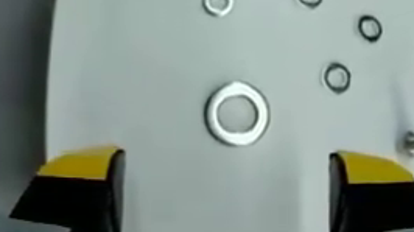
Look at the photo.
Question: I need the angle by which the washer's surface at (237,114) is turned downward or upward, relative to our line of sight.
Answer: 7° up

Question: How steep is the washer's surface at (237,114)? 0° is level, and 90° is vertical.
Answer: 1°

